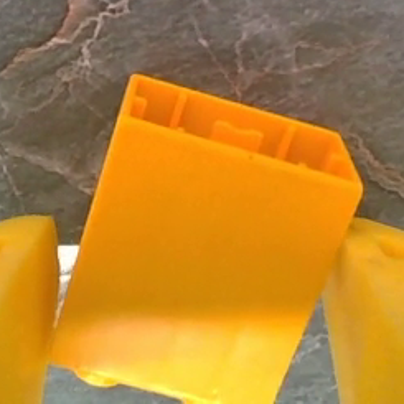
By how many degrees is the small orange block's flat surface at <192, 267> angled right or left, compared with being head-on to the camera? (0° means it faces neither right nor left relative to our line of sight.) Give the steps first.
Normal (right, down, forward): (-0.03, 0.53, -0.85)
Result: 3° left.
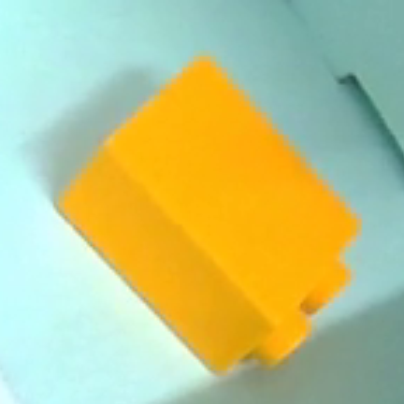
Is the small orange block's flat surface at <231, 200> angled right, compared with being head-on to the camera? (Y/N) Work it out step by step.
Normal (right, down, forward): (0.51, -0.53, -0.68)
Result: Y
